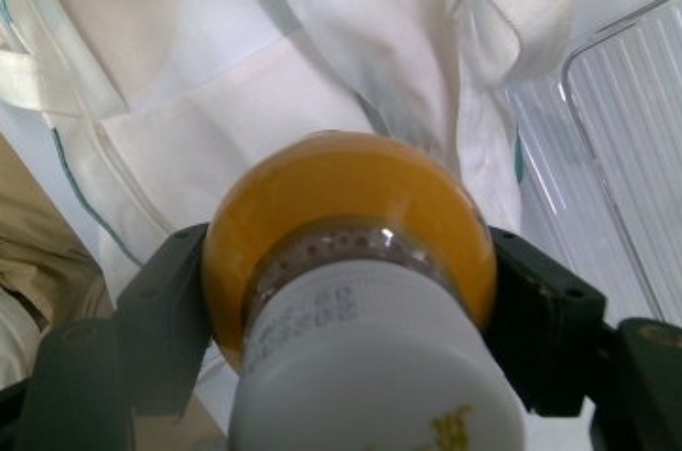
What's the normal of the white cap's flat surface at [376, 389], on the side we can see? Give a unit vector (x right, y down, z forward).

x=0.07, y=0.11, z=-0.99

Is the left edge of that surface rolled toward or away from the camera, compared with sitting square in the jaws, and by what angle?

2° away

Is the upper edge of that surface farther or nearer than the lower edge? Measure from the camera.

nearer

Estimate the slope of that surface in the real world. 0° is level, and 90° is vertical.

7°

